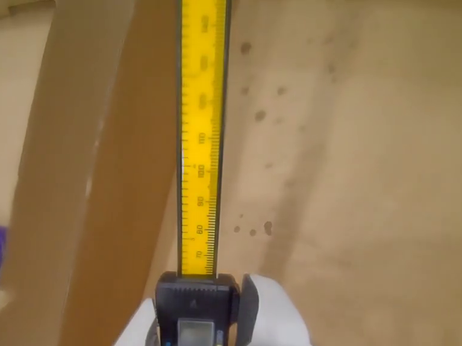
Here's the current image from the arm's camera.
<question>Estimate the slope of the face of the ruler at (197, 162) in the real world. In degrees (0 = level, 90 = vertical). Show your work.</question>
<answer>Normal (right, down, forward): (0.03, 0.03, -1.00)
Up: (-0.26, -0.35, -0.90)
Result: 28°.</answer>
